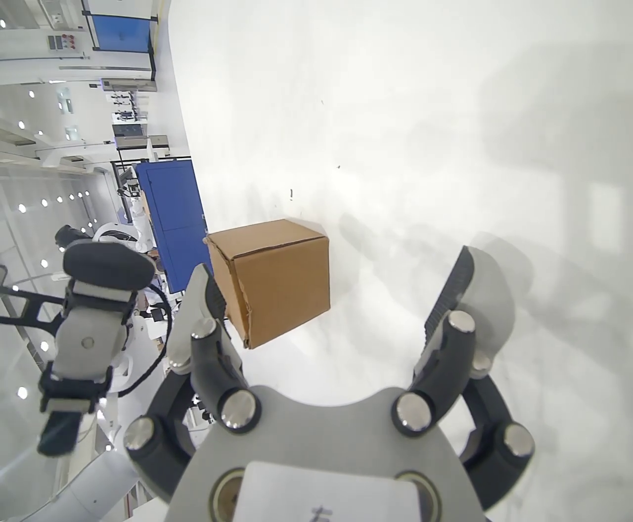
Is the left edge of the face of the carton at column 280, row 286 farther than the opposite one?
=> No.
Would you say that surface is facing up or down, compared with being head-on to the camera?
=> Down.
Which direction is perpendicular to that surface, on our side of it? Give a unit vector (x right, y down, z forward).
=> (0.57, 0.29, -0.77)
